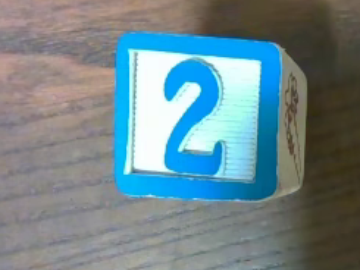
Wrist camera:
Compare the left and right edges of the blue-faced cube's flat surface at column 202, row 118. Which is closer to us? Right
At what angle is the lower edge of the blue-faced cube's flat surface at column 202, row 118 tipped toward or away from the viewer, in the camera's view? 6 deg toward
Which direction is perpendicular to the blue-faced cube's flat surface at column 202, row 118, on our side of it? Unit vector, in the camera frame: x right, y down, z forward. [-0.39, -0.06, -0.92]
